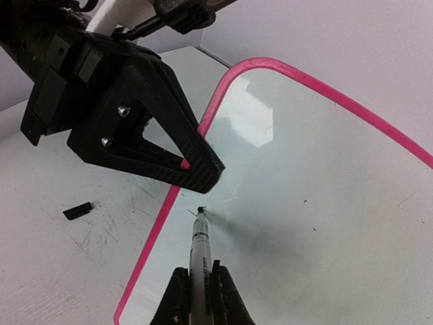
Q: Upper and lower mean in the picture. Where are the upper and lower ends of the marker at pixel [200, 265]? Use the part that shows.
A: [200, 207] and [200, 324]
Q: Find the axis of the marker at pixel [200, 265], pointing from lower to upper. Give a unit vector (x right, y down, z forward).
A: (-0.07, -0.27, 0.96)
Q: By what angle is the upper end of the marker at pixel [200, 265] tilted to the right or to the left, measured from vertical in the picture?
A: 0 degrees
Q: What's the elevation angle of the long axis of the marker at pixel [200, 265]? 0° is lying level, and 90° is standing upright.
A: 34 degrees
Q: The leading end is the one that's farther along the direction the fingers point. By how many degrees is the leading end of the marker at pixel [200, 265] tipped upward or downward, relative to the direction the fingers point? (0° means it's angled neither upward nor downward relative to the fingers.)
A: Down by 13 degrees
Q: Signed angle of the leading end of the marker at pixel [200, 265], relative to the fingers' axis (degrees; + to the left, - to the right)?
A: 0
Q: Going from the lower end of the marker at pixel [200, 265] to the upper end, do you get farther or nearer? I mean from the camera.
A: Farther
